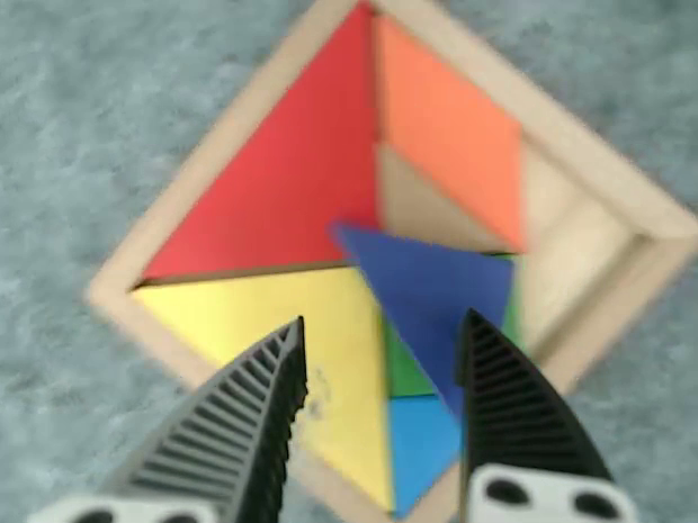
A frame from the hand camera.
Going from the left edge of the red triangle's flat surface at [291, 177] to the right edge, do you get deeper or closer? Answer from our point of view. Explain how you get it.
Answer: Normal (right, down, forward): [-0.10, 0.04, -0.99]
Result: closer
